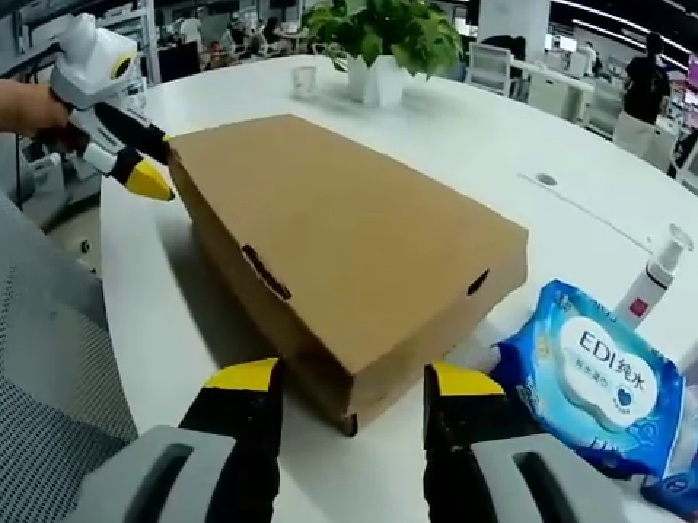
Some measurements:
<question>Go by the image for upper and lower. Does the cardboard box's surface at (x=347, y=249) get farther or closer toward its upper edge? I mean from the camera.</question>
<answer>Farther</answer>
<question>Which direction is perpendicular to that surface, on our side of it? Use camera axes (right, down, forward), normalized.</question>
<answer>[0.04, -0.73, -0.69]</answer>
